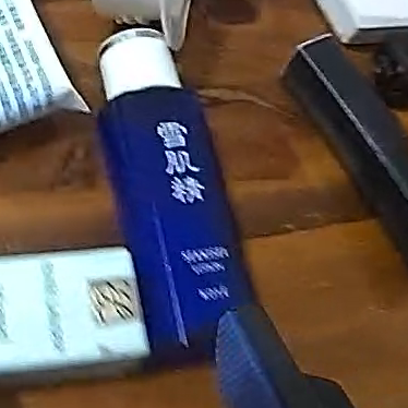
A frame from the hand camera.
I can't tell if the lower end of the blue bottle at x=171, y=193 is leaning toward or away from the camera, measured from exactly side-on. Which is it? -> Toward
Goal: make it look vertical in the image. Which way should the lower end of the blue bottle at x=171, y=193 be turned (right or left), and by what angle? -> Turn it left by 15 degrees
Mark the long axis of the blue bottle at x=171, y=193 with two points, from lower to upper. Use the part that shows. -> x=213, y=356 and x=125, y=30
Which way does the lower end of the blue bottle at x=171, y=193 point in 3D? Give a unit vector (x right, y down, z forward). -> [0.26, 0.90, -0.34]
